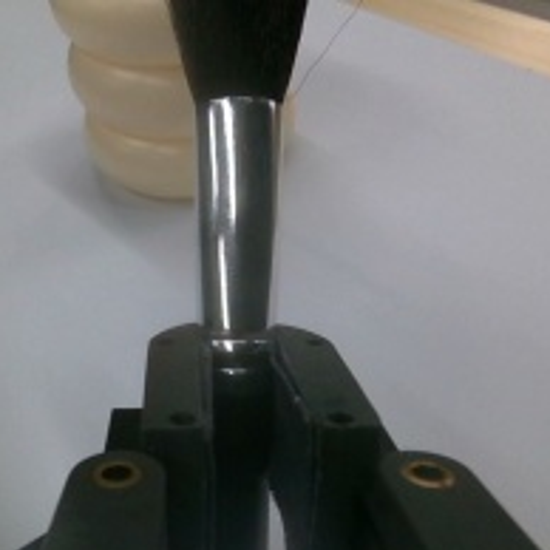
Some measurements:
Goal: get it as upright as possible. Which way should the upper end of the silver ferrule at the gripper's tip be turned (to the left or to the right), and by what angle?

turn it 4° left

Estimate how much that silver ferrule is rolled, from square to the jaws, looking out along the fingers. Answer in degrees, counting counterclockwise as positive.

1

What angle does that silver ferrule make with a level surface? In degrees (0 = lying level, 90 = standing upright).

53°

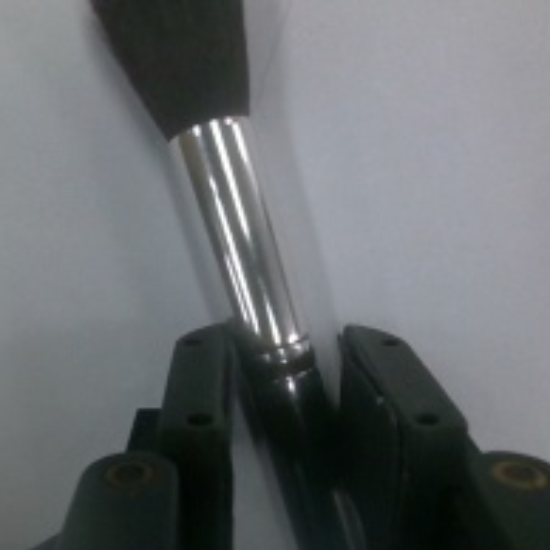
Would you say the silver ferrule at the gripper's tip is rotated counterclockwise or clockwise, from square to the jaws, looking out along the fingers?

CCW

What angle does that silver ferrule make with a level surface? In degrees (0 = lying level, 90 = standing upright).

1°

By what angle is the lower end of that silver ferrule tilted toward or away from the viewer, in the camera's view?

6° toward

